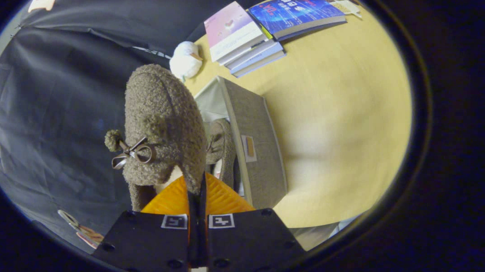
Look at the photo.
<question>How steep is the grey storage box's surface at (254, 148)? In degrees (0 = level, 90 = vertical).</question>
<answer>89°</answer>
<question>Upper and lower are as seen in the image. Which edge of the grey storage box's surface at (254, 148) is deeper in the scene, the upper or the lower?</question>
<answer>Upper</answer>
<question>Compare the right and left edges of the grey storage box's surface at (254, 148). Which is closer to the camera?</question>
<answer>Left</answer>
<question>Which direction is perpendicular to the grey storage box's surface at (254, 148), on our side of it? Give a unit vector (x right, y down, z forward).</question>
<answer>x=0.82, y=-0.28, z=-0.49</answer>
